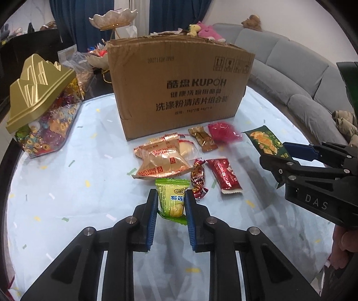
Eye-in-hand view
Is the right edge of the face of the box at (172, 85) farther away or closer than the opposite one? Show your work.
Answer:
Normal (right, down, forward): [0.40, 0.73, -0.56]
Result: farther away
